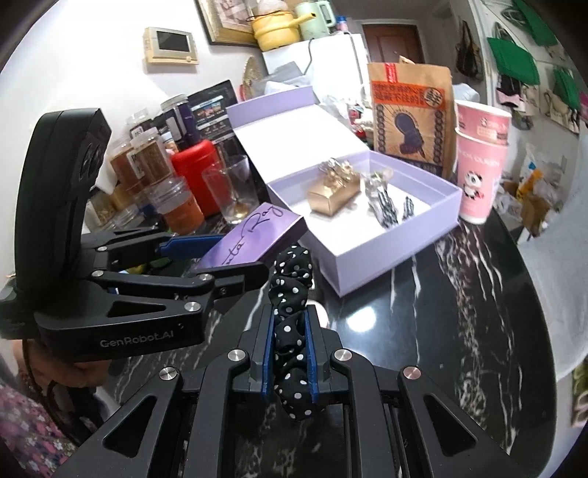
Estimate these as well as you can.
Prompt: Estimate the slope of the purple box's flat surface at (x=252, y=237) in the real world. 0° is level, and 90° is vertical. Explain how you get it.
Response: Normal (right, down, forward): x=-0.33, y=-0.67, z=-0.67
Up: x=-0.22, y=-0.76, z=-0.61
Result: 9°.

